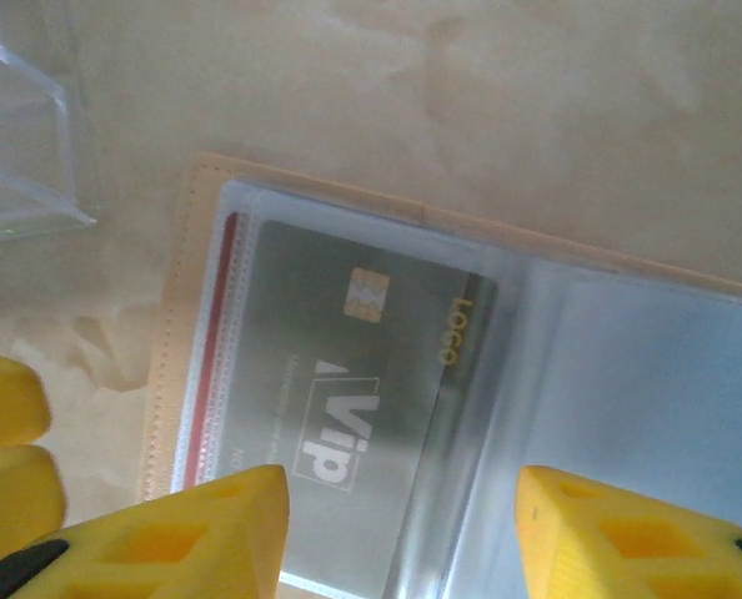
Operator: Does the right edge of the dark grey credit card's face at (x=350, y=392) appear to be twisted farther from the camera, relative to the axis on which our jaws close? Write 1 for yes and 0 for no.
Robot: 0
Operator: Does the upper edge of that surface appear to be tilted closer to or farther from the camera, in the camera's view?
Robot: closer
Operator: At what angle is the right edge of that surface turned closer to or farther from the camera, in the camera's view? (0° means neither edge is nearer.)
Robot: closer by 17 degrees
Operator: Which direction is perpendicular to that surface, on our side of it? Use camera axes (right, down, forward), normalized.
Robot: x=-0.24, y=0.13, z=-0.96
